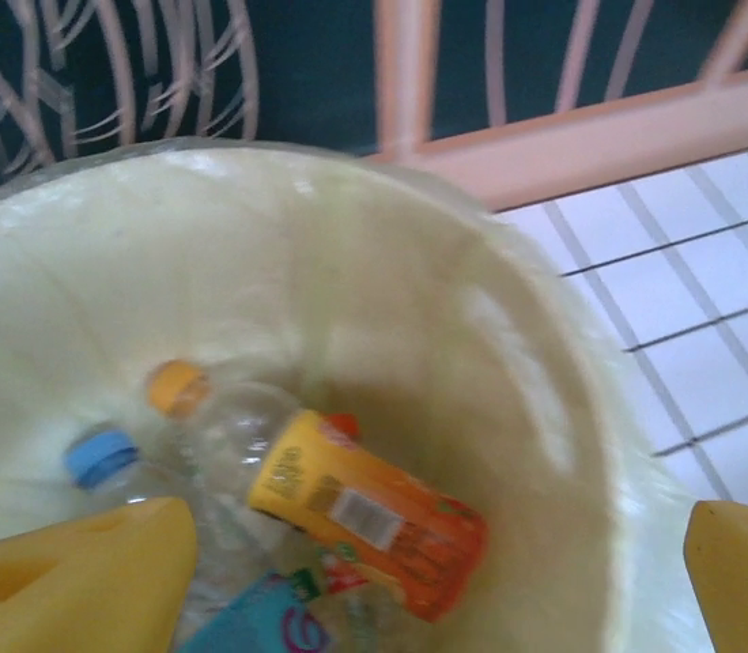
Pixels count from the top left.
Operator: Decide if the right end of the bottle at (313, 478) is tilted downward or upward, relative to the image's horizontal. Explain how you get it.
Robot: Ends: right (470, 580); left (153, 372)
Result: downward
